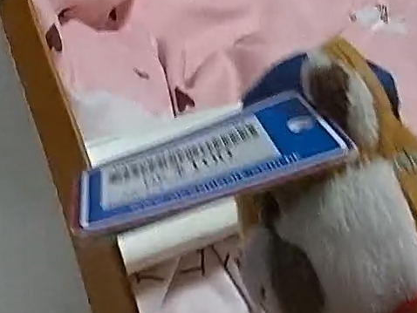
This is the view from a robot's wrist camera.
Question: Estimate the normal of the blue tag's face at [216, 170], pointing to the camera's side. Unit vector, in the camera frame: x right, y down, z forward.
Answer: [-0.28, -0.75, -0.59]

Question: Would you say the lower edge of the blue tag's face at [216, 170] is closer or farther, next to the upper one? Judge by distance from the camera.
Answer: Closer

